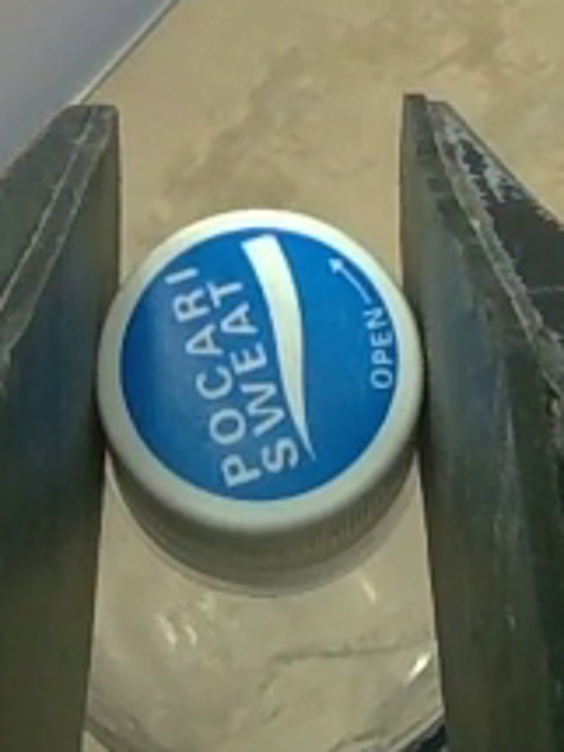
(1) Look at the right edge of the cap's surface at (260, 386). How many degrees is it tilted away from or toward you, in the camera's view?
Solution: away from me by 1°
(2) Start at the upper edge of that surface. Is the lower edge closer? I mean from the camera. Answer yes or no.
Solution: yes
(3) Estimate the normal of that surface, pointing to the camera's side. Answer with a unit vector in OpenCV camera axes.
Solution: x=0.03, y=-0.25, z=-0.97
